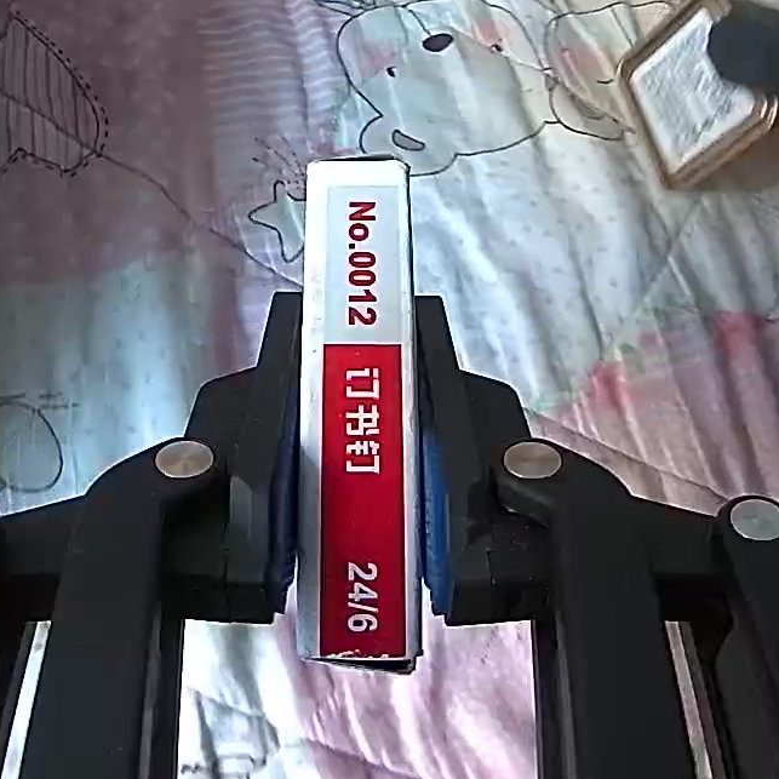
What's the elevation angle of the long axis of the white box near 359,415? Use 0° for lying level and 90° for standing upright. 1°.
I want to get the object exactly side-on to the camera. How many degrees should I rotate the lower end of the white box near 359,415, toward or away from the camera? Turn it away from the camera by 8°.
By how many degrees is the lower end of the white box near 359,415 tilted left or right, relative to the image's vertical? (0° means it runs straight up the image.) Right by 1°.
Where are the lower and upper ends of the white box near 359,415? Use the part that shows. 362,666 and 356,160
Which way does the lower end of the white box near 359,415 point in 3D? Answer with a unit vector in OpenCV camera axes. x=0.02, y=0.99, z=-0.15
